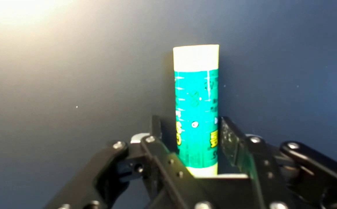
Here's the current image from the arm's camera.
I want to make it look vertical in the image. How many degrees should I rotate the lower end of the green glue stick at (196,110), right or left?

Turn it 1 deg left

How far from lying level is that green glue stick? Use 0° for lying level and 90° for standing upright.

1 deg

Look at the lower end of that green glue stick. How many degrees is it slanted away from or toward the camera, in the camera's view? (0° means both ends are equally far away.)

16 deg away from the camera

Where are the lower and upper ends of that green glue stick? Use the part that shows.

(197,177) and (195,45)

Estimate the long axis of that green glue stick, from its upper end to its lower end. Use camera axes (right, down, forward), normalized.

x=0.04, y=0.97, z=0.22

